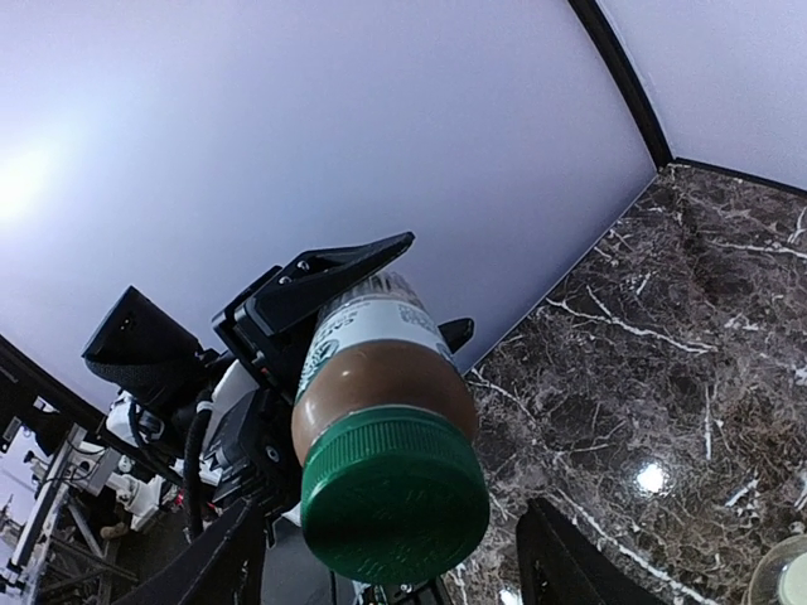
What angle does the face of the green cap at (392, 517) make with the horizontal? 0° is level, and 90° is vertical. 71 degrees
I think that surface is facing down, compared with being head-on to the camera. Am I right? yes
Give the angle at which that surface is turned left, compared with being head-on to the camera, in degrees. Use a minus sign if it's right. 0
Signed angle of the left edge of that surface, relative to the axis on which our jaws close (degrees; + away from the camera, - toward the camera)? 0
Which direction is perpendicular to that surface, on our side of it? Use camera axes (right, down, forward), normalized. (0.03, 0.23, -0.97)
